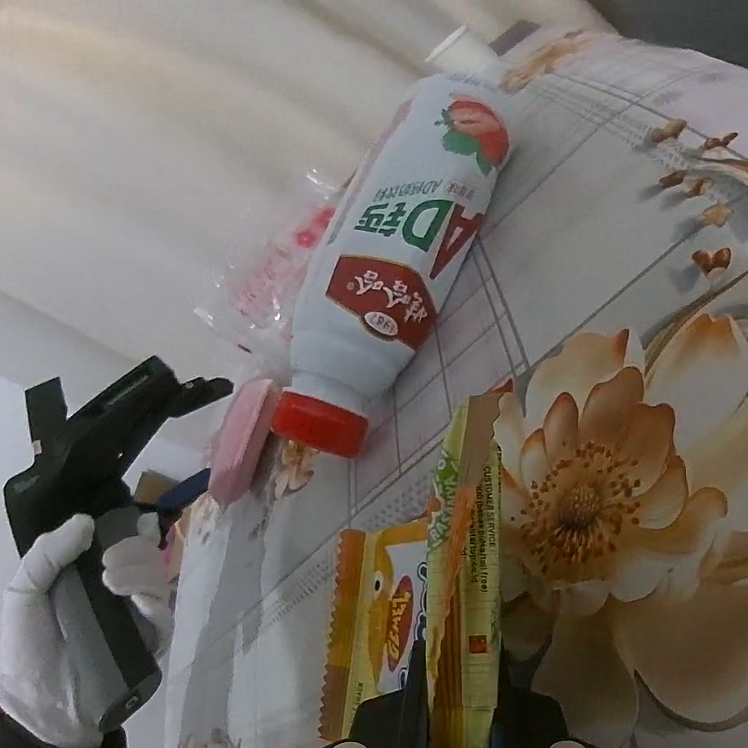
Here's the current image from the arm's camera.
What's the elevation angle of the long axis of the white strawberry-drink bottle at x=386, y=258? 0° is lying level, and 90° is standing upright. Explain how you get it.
Ends: lower x=311, y=449; upper x=479, y=80
Axis, upper to lower (right, down, forward): (-0.34, 0.93, -0.09)
Up: (-0.81, -0.44, -0.40)
Result: 5 degrees.
